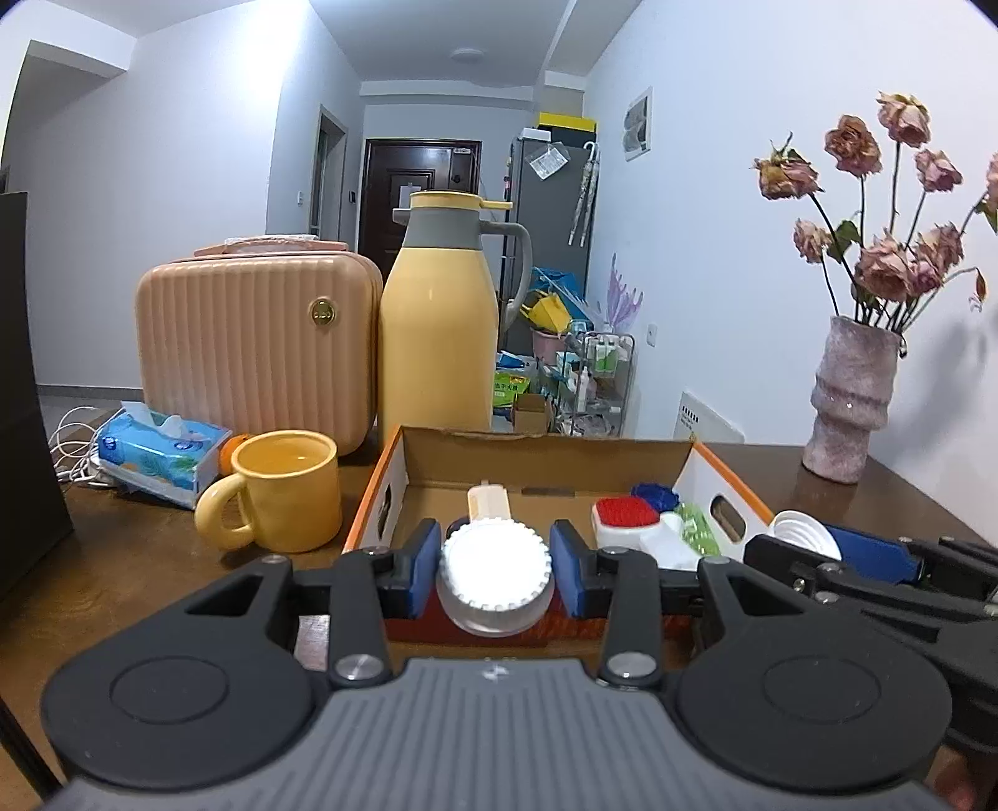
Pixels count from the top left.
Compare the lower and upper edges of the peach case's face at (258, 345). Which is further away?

lower

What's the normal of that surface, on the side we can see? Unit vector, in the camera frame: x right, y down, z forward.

x=0.12, y=0.32, z=-0.94

